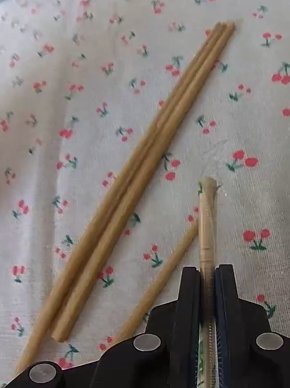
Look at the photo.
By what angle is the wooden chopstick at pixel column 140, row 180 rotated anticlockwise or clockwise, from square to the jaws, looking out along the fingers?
29° clockwise
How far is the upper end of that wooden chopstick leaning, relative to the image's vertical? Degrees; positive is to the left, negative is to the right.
-29
